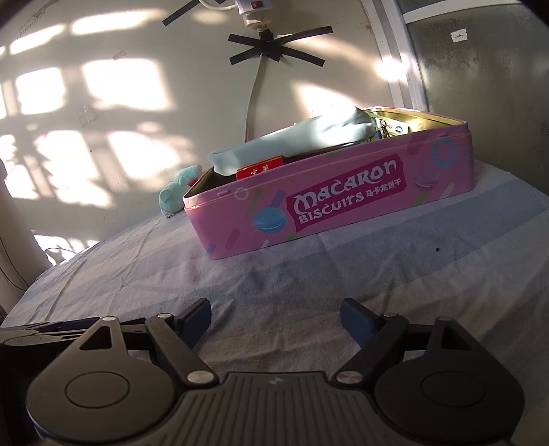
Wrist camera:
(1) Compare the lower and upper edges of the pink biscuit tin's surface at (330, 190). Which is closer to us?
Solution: The upper edge
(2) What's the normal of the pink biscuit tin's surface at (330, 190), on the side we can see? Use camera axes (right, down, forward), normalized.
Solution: x=-0.03, y=0.46, z=-0.89
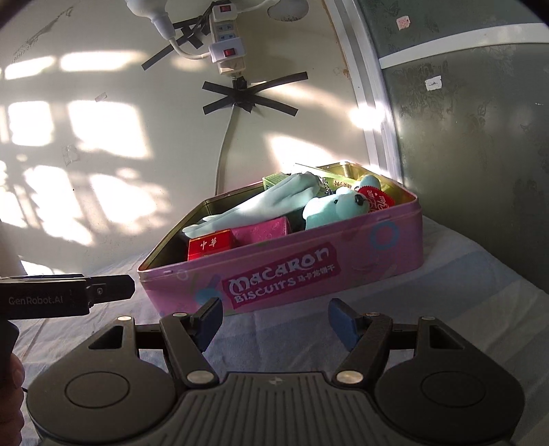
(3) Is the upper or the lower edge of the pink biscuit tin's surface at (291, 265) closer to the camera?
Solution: The upper edge
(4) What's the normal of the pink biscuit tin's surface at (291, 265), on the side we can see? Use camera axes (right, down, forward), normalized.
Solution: x=-0.01, y=0.35, z=-0.94
